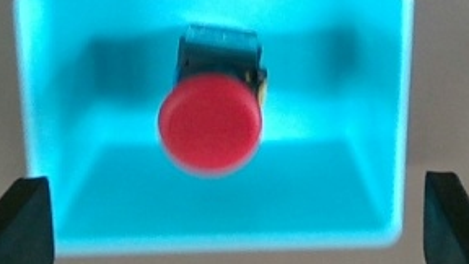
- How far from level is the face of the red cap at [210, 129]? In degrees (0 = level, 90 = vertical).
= 2 degrees
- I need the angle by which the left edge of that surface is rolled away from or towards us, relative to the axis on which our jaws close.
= Towards by 5 degrees
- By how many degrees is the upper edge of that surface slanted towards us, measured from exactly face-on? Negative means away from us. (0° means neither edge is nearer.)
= 25
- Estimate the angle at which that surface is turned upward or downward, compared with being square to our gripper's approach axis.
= Down by 5 degrees
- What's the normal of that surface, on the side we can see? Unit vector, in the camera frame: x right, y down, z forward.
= [0.02, 0.43, -0.90]
